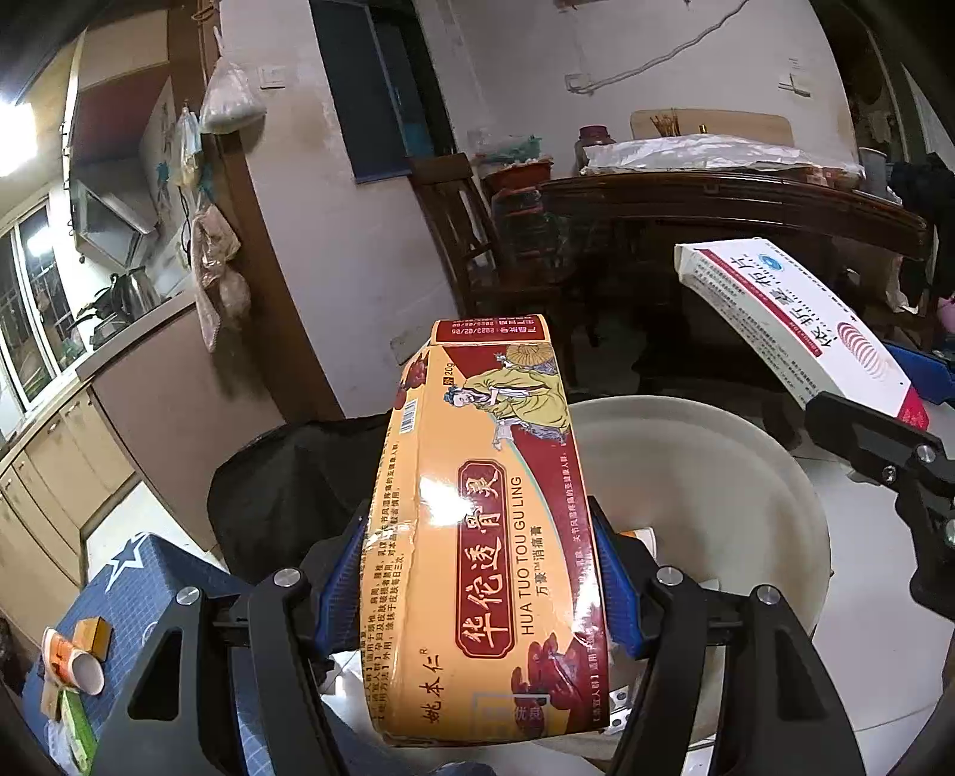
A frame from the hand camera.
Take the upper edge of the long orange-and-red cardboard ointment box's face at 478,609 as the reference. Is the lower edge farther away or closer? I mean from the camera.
closer

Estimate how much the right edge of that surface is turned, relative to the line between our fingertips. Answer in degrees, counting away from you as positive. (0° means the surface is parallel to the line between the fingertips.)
-1

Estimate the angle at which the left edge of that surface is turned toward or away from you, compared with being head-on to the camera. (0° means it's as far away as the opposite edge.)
0 degrees

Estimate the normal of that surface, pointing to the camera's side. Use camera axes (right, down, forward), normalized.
x=-0.01, y=-0.77, z=-0.63

